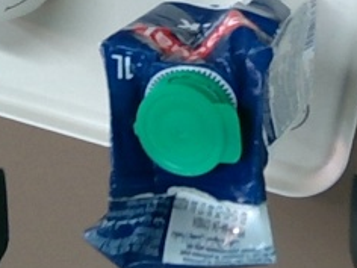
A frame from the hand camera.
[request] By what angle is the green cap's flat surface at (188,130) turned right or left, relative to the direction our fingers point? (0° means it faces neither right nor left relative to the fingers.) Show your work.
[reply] Normal (right, down, forward): x=-0.33, y=0.35, z=-0.88
Fingers: x=0.06, y=-0.37, z=0.93
Result: 16 degrees left
